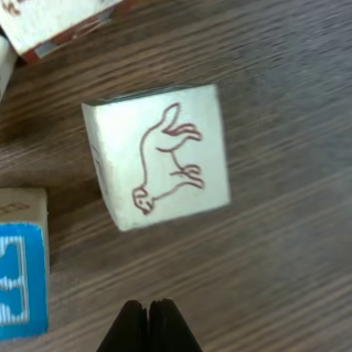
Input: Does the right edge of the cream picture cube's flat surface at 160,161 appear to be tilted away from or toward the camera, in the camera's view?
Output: away
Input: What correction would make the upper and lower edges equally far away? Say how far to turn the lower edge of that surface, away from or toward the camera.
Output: turn it toward the camera by 12°
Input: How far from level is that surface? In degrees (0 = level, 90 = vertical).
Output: 0°
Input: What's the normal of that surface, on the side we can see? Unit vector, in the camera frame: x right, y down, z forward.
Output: x=0.31, y=0.23, z=-0.92
